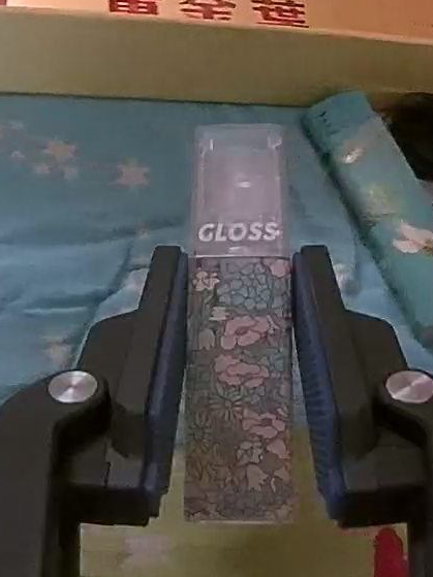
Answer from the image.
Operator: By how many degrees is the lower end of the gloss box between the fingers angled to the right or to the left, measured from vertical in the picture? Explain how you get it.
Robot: Ends: lower x=243, y=524; upper x=235, y=123
Result: 1 deg to the right
